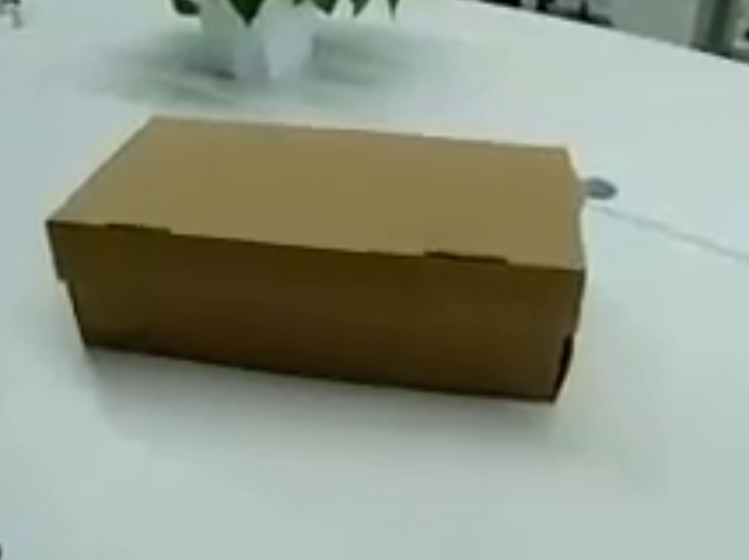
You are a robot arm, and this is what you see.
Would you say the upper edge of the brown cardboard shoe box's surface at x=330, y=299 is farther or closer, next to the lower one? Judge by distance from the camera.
Closer
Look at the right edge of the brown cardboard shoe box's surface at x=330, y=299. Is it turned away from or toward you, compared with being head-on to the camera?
Toward
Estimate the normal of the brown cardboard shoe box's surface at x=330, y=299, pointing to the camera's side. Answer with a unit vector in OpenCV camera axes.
x=-0.17, y=0.56, z=-0.81
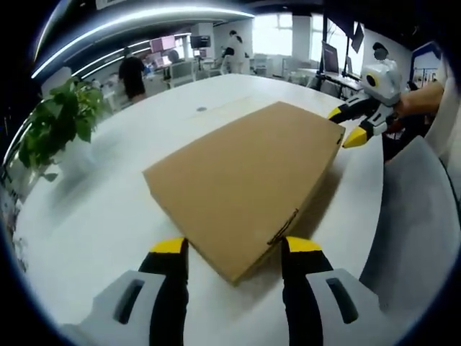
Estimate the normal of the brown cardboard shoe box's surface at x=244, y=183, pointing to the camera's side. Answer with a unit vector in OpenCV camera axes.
x=-0.05, y=-0.69, z=-0.72
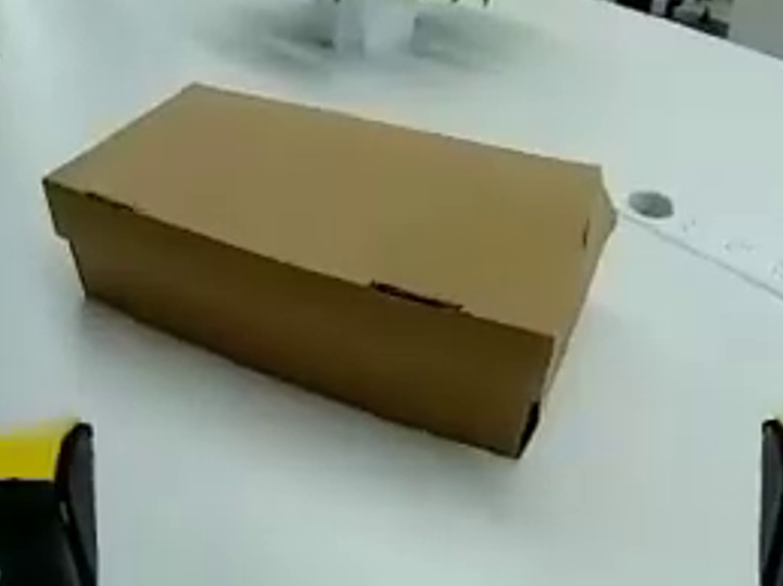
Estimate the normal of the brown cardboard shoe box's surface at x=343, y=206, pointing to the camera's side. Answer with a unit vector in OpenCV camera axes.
x=0.01, y=-0.76, z=-0.65
